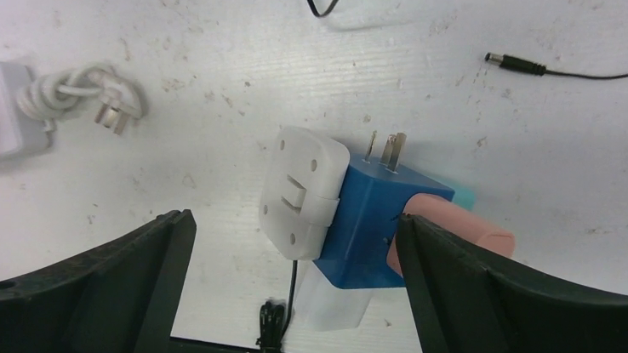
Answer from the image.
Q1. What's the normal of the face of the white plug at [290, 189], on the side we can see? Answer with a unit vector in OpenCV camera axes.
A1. x=-0.81, y=-0.10, z=-0.57

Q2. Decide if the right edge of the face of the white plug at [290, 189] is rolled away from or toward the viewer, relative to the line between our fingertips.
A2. toward

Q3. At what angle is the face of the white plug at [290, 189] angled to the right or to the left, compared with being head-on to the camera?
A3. 58 deg left

